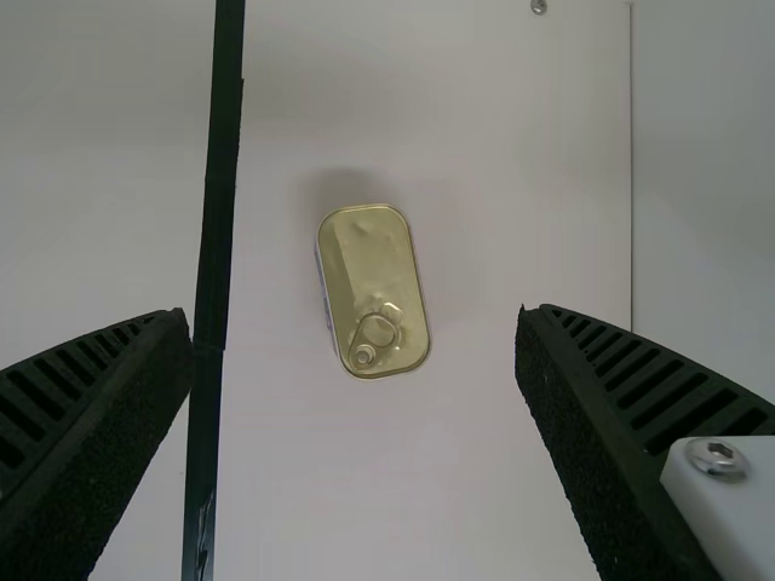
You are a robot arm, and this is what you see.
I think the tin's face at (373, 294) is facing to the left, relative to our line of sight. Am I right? No
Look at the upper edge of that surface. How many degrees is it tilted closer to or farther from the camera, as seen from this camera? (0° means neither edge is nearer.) 2 degrees farther
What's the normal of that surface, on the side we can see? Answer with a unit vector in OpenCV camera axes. (0.19, -0.05, -0.98)
